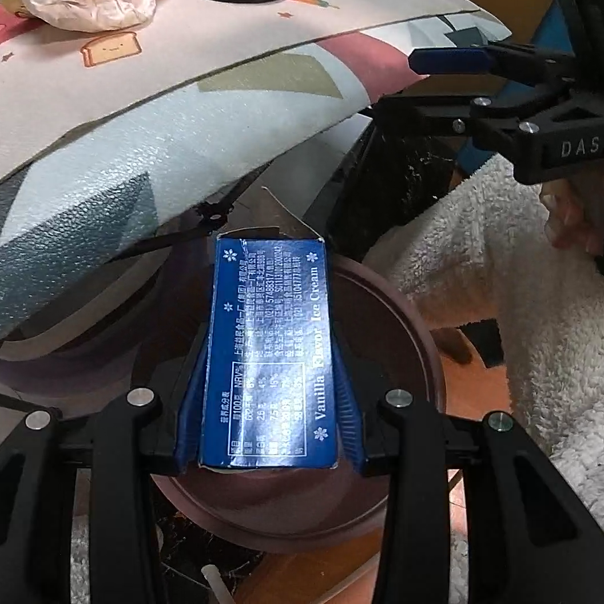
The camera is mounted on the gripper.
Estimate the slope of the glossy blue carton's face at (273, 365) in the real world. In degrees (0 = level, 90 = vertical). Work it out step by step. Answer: Normal (right, down, forward): [0.09, -0.48, -0.87]
Up: [0.21, -0.36, -0.91]
Result: 10 deg.
